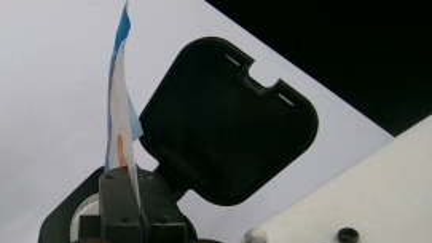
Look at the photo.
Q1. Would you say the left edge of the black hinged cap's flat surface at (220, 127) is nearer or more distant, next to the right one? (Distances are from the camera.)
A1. more distant

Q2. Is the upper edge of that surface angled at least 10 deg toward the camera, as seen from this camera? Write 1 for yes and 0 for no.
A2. 1

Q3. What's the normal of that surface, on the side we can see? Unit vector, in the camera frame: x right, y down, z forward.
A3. x=-0.30, y=0.32, z=-0.90

